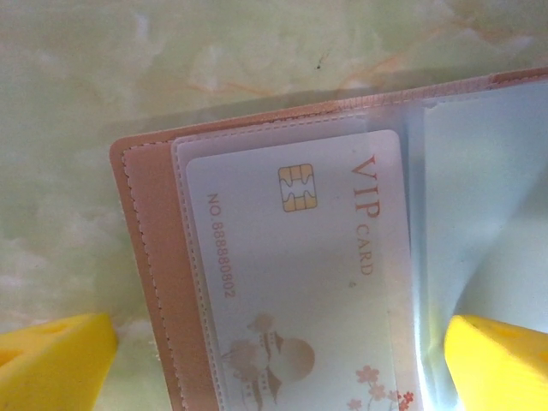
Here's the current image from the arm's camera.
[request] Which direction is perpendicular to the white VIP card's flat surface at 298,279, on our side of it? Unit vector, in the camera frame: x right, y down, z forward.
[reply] (0.05, 0.13, -0.99)
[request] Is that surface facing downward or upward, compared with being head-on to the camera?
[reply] downward
